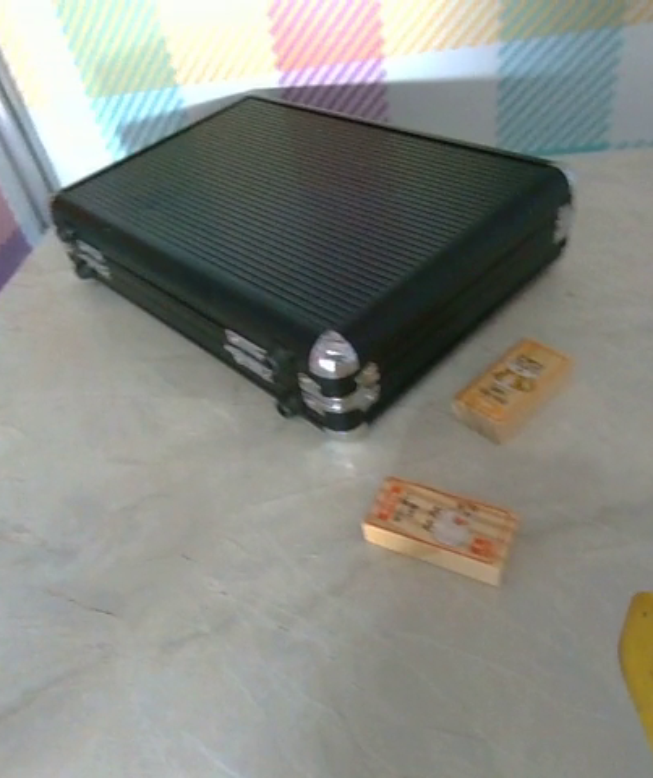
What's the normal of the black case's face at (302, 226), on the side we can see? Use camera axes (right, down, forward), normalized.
[-0.14, -0.70, -0.69]

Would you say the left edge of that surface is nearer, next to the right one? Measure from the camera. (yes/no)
No.

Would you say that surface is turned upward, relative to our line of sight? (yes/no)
Yes.

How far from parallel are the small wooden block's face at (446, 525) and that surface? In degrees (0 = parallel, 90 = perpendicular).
1°.

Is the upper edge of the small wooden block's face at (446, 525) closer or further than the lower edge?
Further.

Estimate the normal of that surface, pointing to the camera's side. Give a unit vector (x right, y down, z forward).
[-0.14, -0.69, -0.71]

